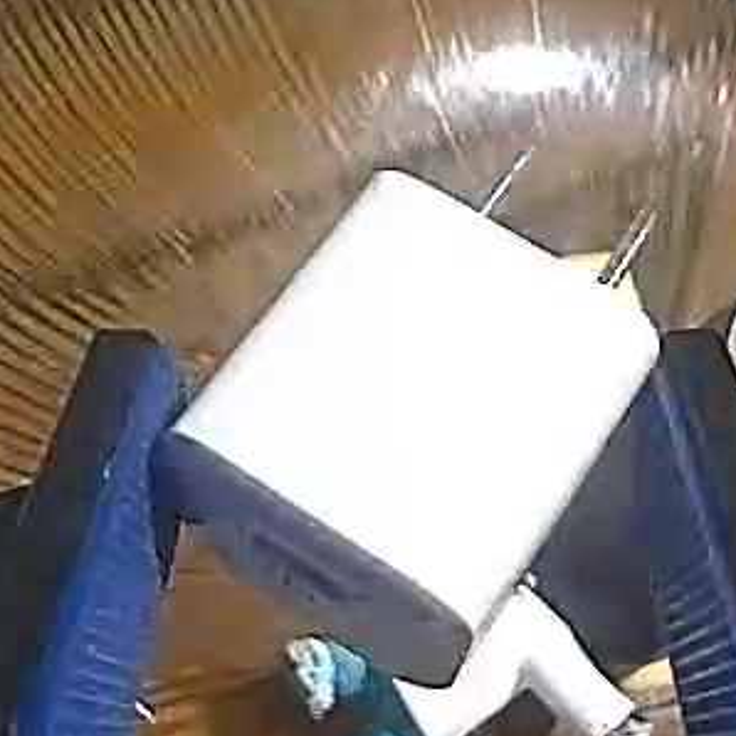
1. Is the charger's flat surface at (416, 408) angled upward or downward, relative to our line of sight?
upward
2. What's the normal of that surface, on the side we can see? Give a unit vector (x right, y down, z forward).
x=0.15, y=-0.36, z=-0.92
